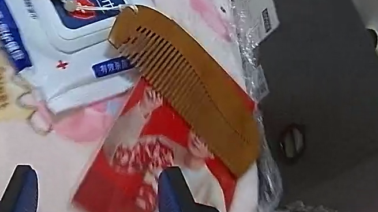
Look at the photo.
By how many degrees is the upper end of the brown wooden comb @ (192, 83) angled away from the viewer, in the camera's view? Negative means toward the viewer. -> -18
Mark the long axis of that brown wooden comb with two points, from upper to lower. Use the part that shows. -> (122, 9) and (258, 160)
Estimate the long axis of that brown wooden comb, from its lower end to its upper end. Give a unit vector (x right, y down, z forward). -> [-0.64, -0.69, -0.32]
